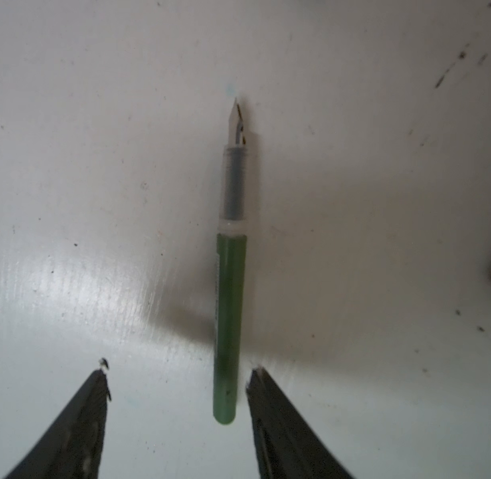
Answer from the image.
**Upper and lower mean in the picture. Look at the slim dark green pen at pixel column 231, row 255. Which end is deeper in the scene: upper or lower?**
lower

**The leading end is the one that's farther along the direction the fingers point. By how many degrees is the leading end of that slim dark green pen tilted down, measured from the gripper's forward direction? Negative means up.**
-70

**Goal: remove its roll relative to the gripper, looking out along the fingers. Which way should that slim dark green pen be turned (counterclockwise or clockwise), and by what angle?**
turn it 2 degrees counterclockwise

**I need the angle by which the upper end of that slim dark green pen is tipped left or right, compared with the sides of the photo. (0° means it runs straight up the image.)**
3 degrees right

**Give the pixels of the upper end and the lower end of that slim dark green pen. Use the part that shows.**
column 238, row 98 and column 224, row 425

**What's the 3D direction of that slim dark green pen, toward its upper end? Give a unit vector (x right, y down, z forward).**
[0.05, -0.99, -0.13]

